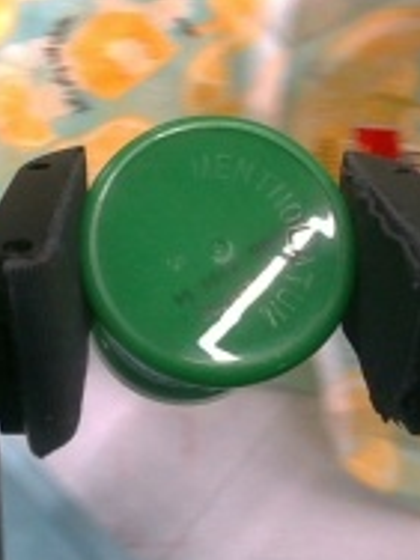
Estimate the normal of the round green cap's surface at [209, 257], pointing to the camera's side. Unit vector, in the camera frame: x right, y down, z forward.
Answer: (0.14, -0.24, -0.96)
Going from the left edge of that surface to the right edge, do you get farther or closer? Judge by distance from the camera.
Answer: Farther
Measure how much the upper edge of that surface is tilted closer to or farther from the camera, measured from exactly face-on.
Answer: 16 degrees farther from the camera
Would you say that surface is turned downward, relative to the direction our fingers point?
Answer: Nope
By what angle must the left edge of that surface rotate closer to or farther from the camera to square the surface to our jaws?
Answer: Turn it 5 degrees farther from the camera
